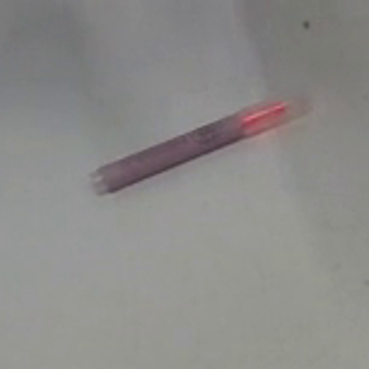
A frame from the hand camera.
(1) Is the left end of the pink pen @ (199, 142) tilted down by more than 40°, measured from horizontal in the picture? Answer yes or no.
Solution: No
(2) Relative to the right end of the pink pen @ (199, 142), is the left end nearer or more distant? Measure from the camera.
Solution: Nearer
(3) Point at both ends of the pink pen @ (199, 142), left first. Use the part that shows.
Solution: (92, 184) and (306, 101)
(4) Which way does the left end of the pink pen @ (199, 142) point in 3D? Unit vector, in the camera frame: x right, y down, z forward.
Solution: (-0.90, 0.37, -0.22)
